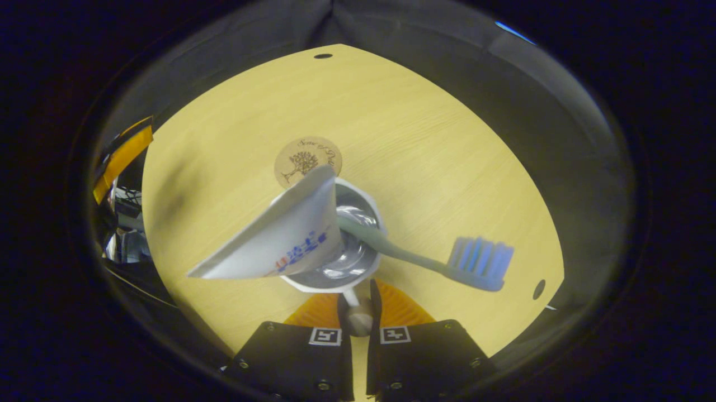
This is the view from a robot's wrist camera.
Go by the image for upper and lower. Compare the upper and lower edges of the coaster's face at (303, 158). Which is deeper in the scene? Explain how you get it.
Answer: Normal (right, down, forward): [0.06, -0.25, -0.97]
Result: the upper edge
